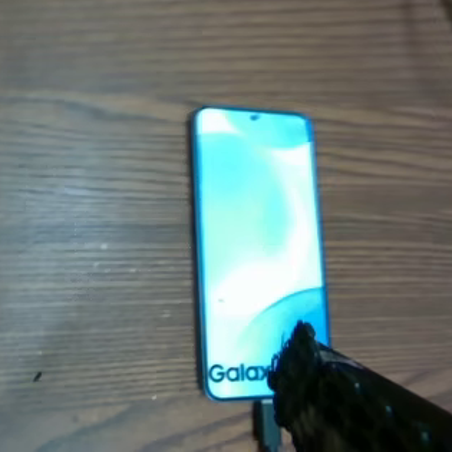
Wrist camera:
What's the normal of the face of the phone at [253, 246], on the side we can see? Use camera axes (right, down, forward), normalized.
(0.49, -0.10, -0.87)
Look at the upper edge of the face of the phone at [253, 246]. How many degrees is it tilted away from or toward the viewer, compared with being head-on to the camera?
4 degrees away.
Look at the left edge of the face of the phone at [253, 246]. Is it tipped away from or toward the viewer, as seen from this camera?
Toward.
